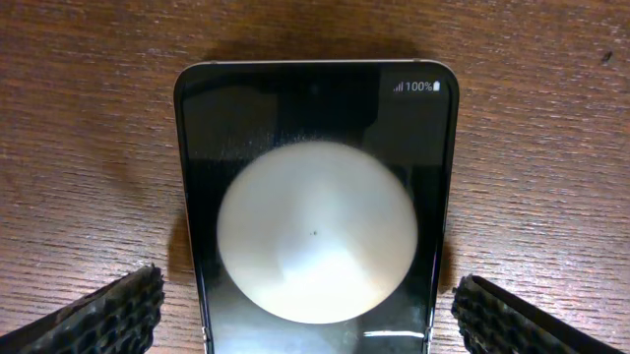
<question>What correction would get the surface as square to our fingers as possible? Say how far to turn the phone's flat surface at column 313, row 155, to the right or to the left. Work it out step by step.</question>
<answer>Normal (right, down, forward): x=0.00, y=0.16, z=-0.99
Fingers: x=0.01, y=-0.44, z=0.90
Result: 0 degrees</answer>
